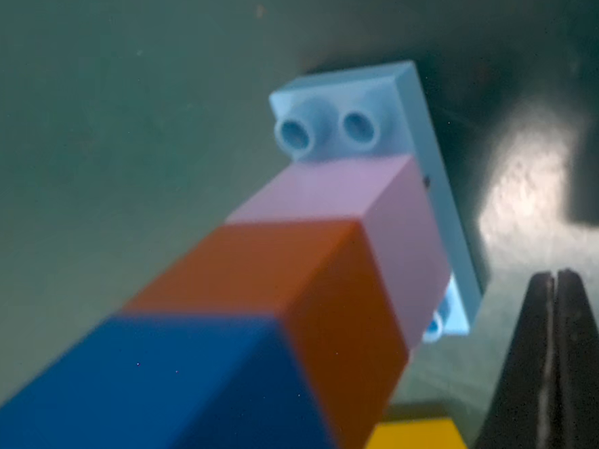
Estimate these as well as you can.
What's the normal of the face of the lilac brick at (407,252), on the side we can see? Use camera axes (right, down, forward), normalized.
x=0.73, y=-0.04, z=-0.68
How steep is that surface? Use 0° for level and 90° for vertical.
88°
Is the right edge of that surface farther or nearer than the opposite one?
farther
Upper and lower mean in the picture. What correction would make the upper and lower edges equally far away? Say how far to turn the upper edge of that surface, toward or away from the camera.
turn it toward the camera by 4°
